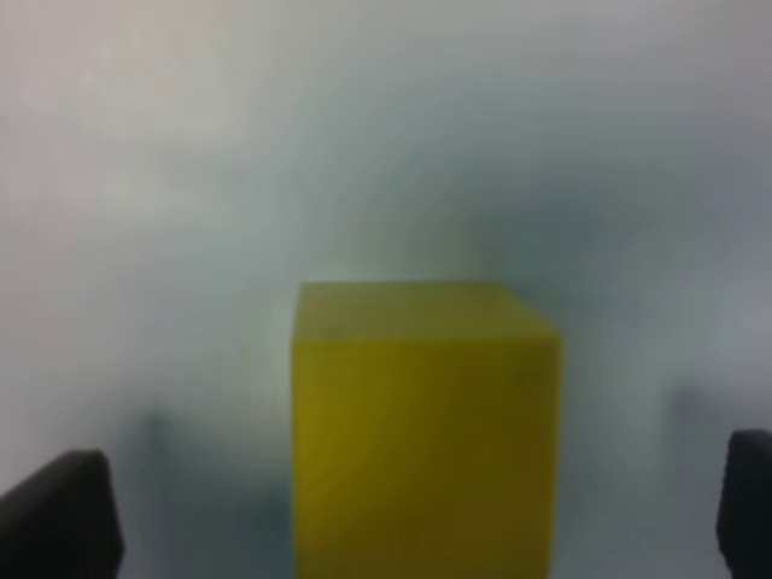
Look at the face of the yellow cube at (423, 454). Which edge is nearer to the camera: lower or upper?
Upper.
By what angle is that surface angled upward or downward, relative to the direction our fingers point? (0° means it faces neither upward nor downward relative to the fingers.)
Up by 13°.
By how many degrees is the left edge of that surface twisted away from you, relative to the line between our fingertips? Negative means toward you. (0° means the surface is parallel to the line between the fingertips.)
-7
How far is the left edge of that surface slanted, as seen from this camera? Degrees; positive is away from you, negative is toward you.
-12
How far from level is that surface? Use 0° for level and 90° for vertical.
3°.
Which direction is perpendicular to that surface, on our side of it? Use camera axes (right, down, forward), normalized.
[0.15, 0.17, -0.97]
